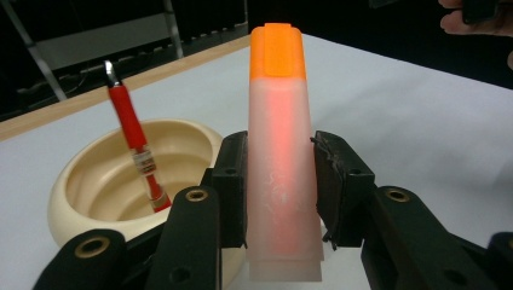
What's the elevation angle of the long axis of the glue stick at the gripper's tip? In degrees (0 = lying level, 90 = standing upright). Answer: 28 degrees
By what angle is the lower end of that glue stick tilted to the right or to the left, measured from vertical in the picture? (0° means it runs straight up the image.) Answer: 2 degrees right
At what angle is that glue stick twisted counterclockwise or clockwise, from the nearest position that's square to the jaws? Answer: 0 degrees
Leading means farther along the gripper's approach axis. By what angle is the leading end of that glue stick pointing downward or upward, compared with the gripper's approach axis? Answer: 52 degrees up
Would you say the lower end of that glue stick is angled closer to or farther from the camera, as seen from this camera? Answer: Closer
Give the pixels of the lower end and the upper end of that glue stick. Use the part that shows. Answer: (285, 281) and (276, 23)
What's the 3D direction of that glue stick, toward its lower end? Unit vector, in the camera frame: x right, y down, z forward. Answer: [0.00, 0.94, -0.35]
